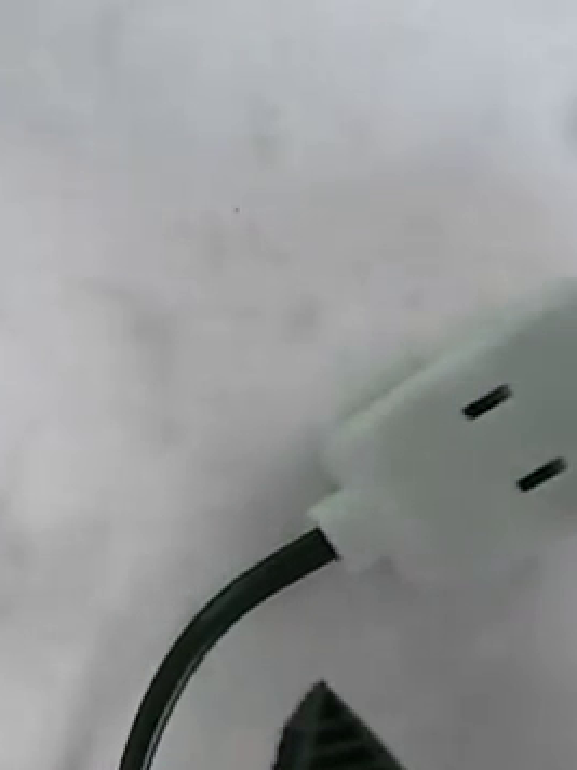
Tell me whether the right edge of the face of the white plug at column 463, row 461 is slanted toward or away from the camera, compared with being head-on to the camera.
Away
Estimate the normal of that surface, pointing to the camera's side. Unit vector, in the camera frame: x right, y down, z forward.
(0.27, -0.04, -0.96)
